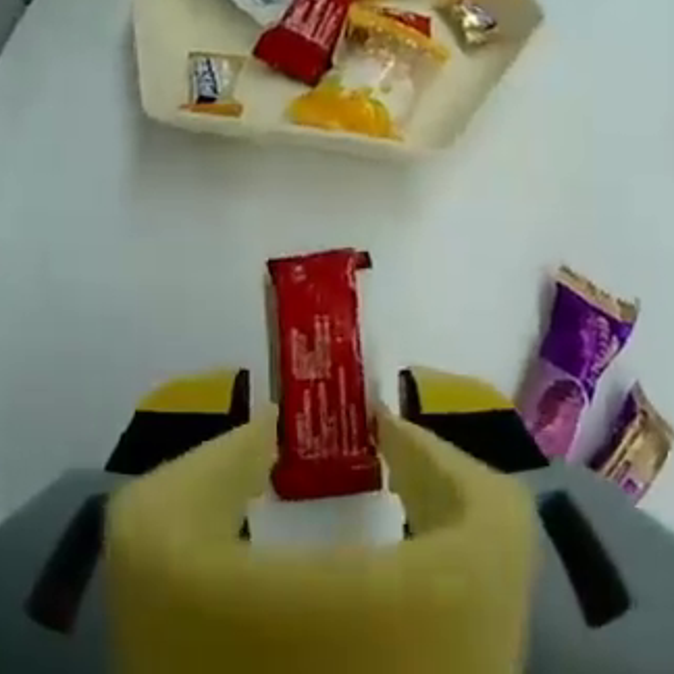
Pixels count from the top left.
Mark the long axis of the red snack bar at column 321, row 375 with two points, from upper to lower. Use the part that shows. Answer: column 315, row 251 and column 328, row 497
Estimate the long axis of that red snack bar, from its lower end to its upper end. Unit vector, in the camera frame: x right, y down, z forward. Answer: [-0.06, -0.99, 0.10]
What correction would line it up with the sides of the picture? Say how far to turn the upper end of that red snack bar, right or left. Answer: turn it right by 3 degrees
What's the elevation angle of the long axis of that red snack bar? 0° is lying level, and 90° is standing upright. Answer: 4 degrees
